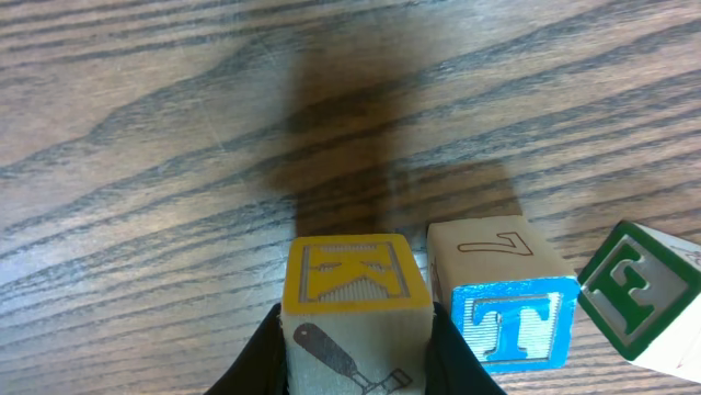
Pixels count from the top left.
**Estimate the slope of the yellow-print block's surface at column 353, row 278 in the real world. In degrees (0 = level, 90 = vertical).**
88°

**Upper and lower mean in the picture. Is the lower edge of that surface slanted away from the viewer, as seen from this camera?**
no

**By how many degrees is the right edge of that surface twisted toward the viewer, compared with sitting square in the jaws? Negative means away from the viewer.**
2

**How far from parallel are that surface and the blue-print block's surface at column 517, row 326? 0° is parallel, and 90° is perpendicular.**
85°

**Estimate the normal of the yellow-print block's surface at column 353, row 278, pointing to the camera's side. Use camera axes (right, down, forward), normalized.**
(-0.03, -0.90, -0.44)

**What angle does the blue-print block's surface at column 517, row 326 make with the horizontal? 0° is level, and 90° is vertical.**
4°

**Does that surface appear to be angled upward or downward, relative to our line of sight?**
down

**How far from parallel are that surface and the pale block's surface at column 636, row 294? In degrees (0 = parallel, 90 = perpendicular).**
89°

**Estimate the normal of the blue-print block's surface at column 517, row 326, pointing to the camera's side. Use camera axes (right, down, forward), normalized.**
(0.01, 0.36, -0.93)

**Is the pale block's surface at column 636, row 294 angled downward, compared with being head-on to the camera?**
no

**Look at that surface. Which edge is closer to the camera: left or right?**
right

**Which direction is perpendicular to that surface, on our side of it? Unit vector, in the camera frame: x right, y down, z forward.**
(-0.94, -0.32, -0.15)

